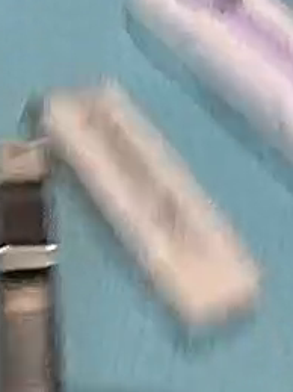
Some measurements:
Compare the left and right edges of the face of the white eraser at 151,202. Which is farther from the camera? right
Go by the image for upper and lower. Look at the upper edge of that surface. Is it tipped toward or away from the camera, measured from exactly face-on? away
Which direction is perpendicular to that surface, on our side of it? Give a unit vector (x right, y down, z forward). x=0.11, y=-0.67, z=-0.73
